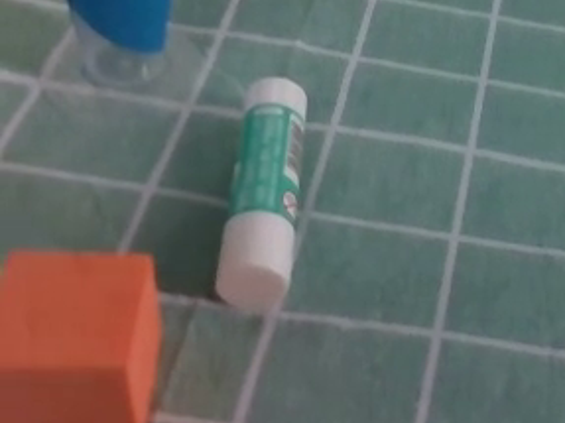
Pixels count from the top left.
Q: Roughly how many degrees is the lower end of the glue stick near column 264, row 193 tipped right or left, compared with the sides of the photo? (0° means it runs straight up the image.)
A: 6° left
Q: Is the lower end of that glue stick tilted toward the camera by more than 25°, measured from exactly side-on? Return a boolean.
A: True
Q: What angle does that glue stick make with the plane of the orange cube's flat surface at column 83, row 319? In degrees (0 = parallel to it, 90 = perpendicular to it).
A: 2°
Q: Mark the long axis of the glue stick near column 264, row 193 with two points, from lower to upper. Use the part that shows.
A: column 251, row 311 and column 277, row 77
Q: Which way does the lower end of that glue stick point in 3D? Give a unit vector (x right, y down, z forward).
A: (-0.06, 0.75, -0.66)
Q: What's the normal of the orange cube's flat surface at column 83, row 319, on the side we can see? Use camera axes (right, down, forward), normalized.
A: (0.01, -0.64, -0.77)
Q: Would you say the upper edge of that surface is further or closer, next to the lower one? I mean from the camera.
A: Further
